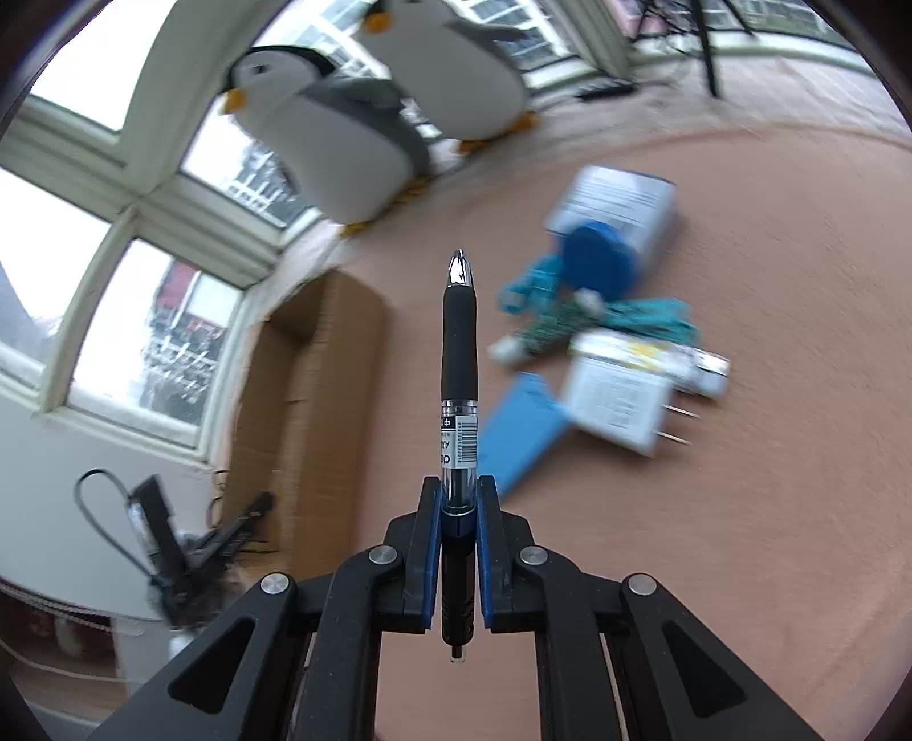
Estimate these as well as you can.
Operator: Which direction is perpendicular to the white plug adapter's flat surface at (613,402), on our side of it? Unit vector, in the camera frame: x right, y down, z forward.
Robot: (-0.60, -0.37, -0.71)
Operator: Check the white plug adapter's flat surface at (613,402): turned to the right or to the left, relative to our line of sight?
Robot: Left.
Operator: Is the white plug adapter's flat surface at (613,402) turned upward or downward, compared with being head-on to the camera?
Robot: Up.
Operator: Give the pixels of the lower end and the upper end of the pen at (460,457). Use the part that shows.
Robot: (458,662) and (461,249)
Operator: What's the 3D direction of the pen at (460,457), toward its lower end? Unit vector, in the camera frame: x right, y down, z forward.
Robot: (-0.01, 0.98, -0.18)
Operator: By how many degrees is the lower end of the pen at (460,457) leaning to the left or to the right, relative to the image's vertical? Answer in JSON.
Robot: {"direction": "none", "degrees": 0}
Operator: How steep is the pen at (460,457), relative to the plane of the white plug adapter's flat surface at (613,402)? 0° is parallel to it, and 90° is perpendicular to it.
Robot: 13 degrees.
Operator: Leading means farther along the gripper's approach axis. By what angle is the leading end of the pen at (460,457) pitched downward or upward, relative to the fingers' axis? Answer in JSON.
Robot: {"direction": "up", "degrees": 69}
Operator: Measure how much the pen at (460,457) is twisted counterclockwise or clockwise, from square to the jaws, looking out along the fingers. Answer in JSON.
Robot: {"direction": "none", "degrees": 0}
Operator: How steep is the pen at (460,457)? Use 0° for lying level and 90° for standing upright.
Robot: 12 degrees.
